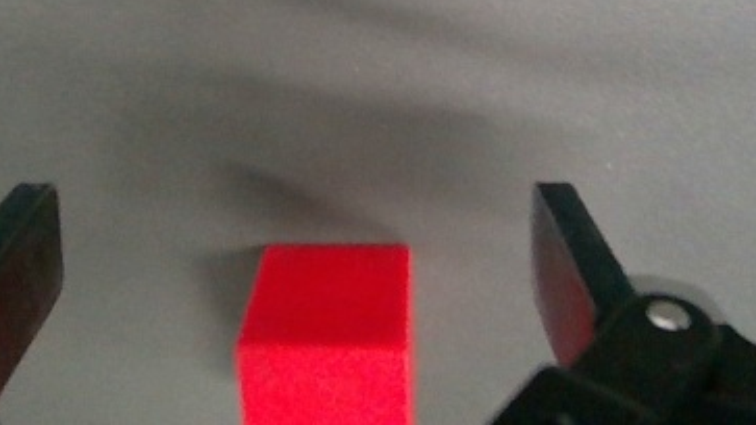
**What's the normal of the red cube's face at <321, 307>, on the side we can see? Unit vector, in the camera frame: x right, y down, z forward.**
x=0.00, y=-0.83, z=-0.55

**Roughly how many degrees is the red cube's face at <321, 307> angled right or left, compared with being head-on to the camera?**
Left by 3°.

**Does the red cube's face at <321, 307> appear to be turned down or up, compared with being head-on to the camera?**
Up.

